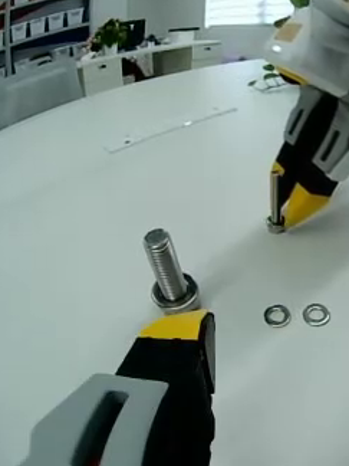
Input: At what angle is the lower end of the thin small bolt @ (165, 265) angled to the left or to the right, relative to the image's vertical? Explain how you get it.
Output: Ends: lower (179, 300); upper (153, 230)
Result: 20° right.
